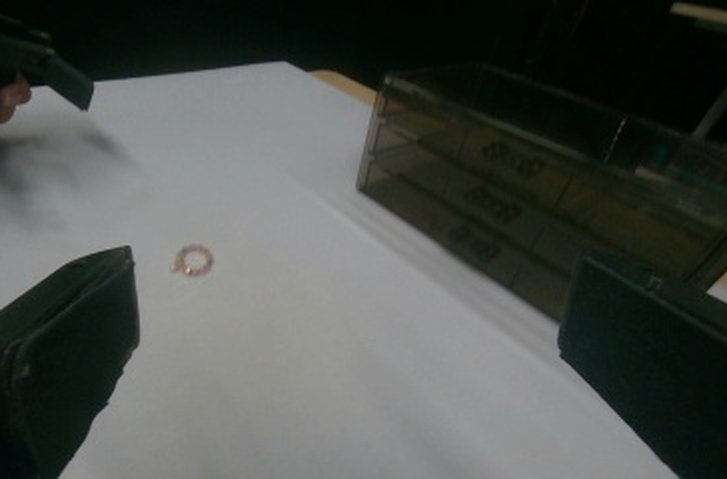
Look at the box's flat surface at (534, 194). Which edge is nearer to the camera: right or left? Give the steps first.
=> Normal (right, down, forward): [-0.67, 0.28, -0.69]
Result: the right edge
